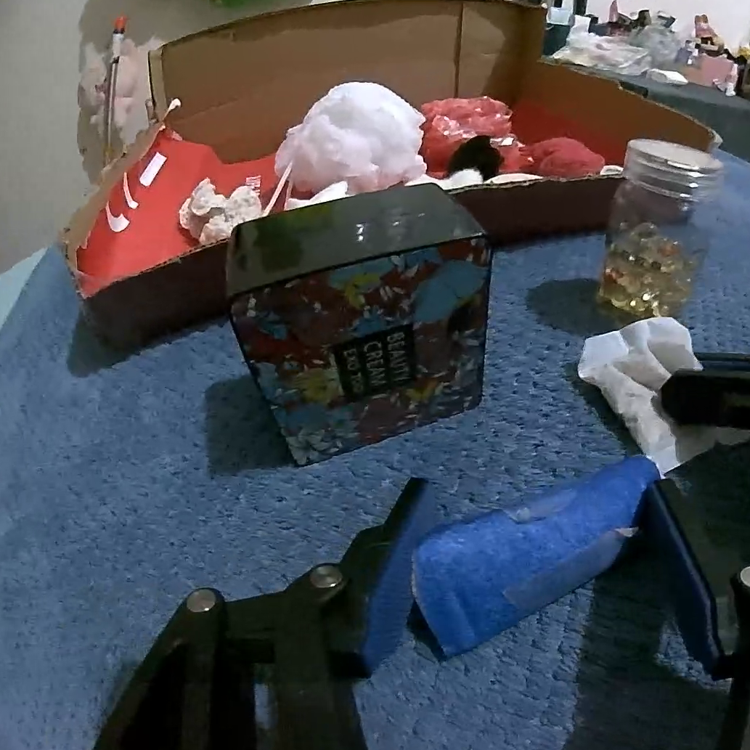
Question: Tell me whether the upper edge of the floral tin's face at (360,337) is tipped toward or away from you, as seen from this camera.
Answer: toward me

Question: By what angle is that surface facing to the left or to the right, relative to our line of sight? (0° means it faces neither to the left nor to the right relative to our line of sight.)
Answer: to the right by 17 degrees

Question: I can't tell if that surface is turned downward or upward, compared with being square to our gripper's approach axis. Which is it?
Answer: downward

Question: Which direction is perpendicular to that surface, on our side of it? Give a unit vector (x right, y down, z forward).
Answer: x=0.27, y=0.64, z=-0.72

